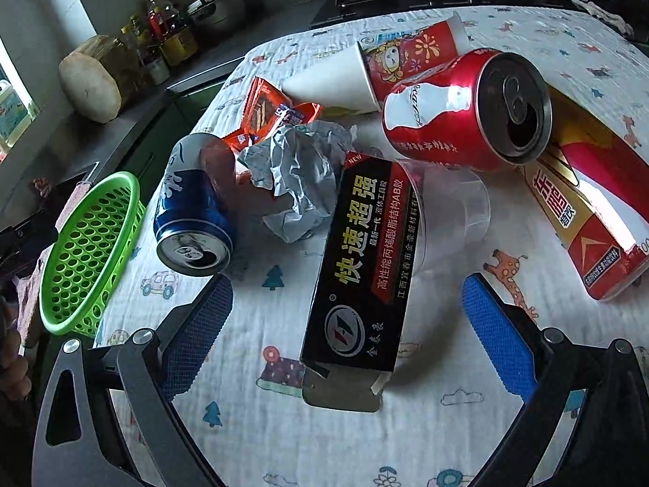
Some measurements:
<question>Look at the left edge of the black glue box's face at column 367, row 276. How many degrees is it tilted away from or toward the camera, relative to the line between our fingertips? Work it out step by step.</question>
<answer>Normal (right, down, forward): (0.02, -0.18, -0.98)
Line between the fingertips: (1.00, 0.01, -0.07)
Result: 5° toward.</answer>
